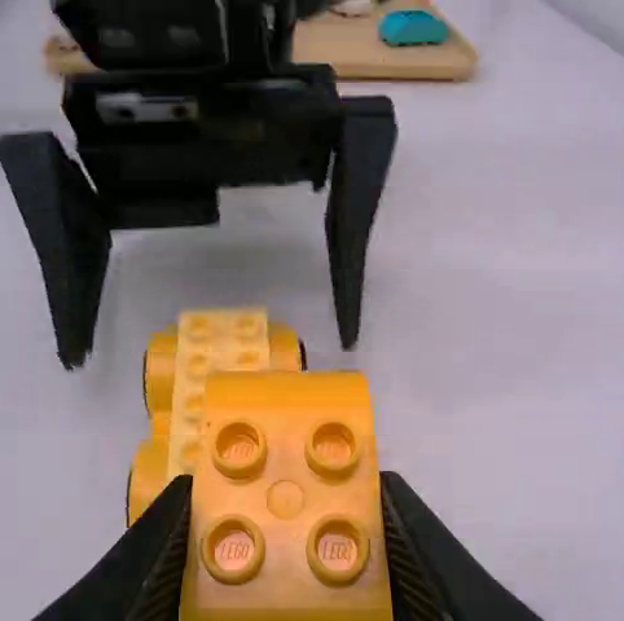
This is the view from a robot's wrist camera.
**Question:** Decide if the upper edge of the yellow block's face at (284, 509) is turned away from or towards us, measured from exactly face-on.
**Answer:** Away from us

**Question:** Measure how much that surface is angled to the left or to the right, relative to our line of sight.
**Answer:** 0 deg

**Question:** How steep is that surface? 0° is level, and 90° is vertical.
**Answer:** 9 deg

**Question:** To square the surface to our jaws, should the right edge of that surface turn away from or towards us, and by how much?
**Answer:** Turn it towards us by 1 deg

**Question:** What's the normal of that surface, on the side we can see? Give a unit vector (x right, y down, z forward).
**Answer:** [0.04, -0.57, -0.82]

